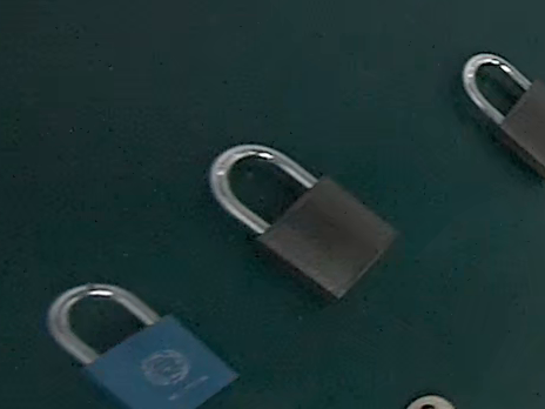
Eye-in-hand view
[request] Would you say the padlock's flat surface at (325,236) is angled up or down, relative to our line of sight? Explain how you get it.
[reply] Normal (right, down, forward): [0.23, -0.32, -0.92]
Result: up
